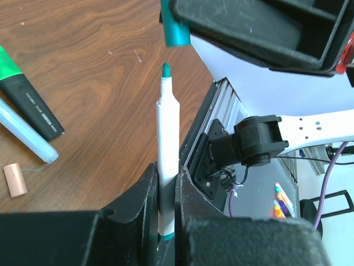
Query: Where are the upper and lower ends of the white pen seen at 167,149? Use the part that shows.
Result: 169,63 and 166,240
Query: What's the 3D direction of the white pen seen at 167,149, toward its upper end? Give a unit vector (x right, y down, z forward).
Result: x=0.03, y=-0.96, z=-0.28
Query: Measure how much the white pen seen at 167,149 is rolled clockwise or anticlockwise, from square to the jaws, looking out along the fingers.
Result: clockwise by 2 deg
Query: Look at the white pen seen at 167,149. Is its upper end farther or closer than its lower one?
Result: closer
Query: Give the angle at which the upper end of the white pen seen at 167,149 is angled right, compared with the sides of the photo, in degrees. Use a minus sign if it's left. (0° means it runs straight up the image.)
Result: 1
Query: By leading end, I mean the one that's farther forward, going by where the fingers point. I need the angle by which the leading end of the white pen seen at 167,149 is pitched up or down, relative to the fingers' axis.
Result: up by 59 deg
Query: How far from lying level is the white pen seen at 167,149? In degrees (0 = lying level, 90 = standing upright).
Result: 29 deg
